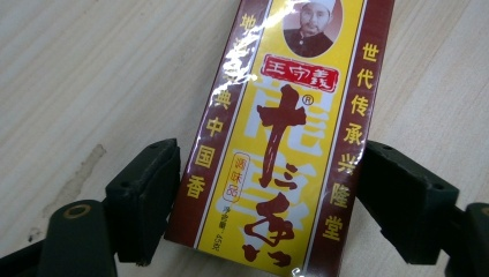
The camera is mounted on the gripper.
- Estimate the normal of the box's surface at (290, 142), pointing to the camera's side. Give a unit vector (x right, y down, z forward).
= (-0.06, -0.14, -0.99)
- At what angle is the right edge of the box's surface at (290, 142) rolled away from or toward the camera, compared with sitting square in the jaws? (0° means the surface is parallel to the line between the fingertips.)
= Toward by 3°.
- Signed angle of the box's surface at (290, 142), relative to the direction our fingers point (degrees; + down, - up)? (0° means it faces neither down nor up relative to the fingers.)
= -26
